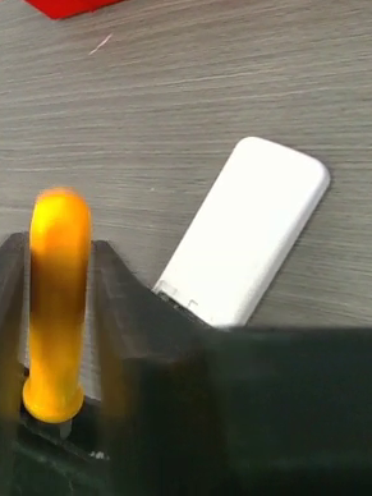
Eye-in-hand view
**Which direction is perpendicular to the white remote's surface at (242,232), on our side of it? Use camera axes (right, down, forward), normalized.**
(-0.44, -0.20, -0.88)

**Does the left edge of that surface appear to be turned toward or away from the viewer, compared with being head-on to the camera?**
Away.

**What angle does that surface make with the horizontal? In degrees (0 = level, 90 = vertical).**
1°.

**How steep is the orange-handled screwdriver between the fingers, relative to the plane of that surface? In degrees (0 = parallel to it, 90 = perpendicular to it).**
34°.

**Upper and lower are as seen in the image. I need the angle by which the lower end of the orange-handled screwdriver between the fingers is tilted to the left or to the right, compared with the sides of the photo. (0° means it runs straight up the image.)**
Left by 1°.

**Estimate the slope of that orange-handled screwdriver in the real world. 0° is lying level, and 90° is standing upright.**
34°.

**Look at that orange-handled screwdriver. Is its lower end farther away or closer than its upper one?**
Farther away.

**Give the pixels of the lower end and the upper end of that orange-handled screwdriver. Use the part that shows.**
(55,422) and (61,188)

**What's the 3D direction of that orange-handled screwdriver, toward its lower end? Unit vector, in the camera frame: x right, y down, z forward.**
(-0.14, 0.84, 0.52)

